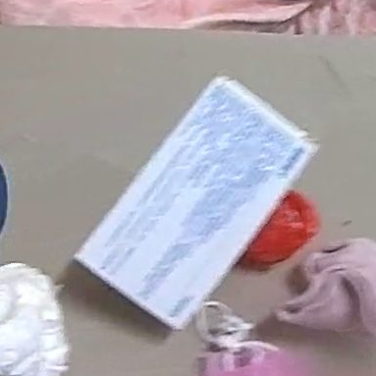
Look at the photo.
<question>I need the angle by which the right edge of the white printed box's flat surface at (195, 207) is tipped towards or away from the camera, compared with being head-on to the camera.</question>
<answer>6 degrees away</answer>
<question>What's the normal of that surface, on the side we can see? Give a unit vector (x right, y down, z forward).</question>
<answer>x=0.10, y=0.02, z=-0.99</answer>
